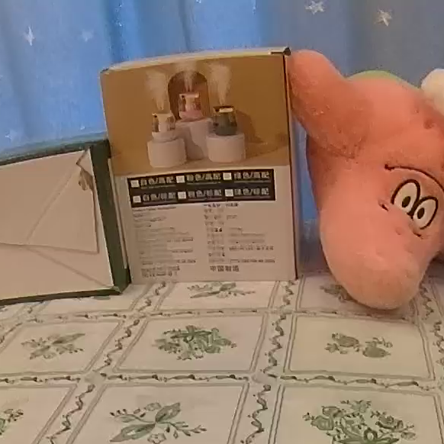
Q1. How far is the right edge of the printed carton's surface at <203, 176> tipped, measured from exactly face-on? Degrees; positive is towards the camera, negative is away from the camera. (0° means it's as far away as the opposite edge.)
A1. 12

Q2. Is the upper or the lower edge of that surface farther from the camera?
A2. the lower edge

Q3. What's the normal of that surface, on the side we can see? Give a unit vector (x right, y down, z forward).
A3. (-0.17, 0.24, -0.96)

